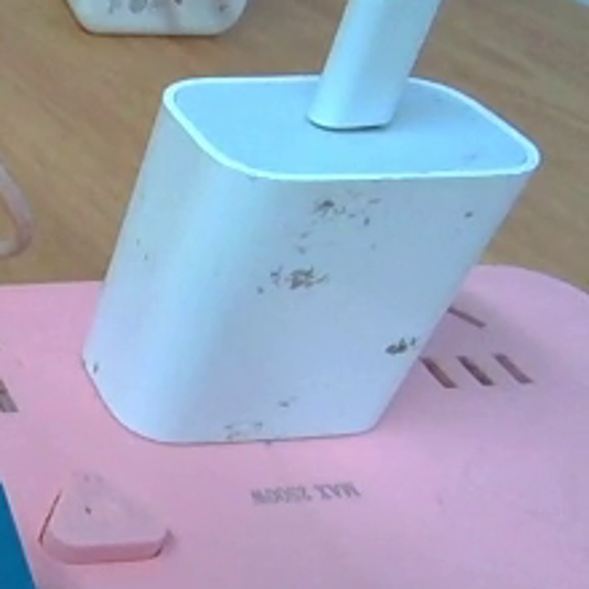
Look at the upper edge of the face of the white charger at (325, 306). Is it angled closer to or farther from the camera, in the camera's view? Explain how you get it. Normal (right, down, forward): [0.45, 0.59, -0.67]
Result: closer to the camera
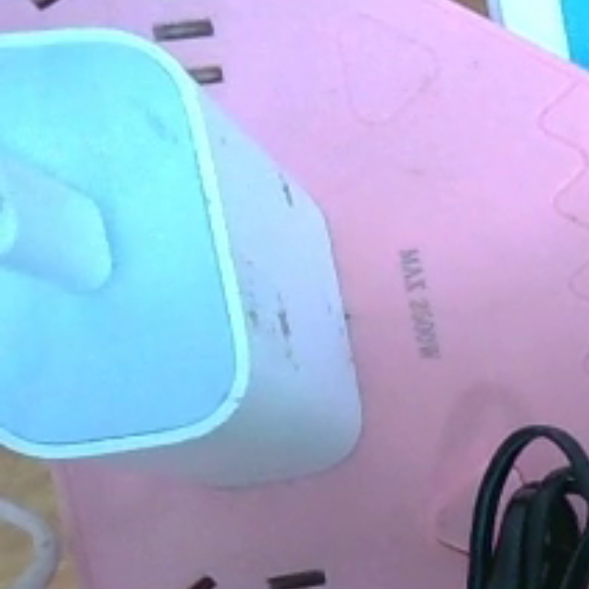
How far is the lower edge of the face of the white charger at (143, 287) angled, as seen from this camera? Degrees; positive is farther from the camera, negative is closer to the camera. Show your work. Normal (right, down, forward): [-0.23, -0.20, -0.95]
Result: -12
